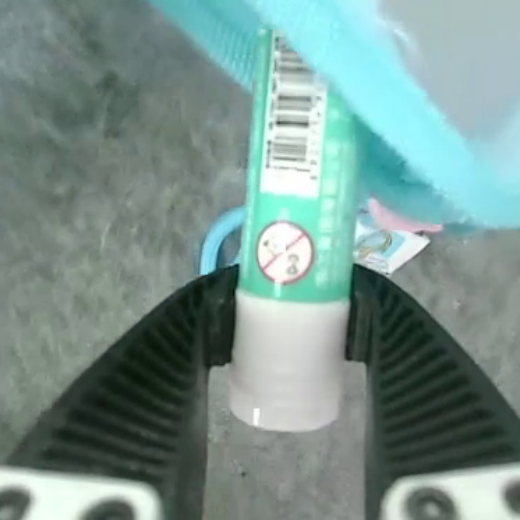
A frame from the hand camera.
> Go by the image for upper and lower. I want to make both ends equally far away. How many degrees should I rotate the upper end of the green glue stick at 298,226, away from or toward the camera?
turn it away from the camera by 3°
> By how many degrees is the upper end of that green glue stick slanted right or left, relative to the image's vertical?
right by 2°
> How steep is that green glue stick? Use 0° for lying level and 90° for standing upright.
21°
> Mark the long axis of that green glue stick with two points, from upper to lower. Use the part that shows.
304,31 and 292,431
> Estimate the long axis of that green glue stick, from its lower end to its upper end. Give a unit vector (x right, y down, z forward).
x=0.02, y=-0.99, z=-0.11
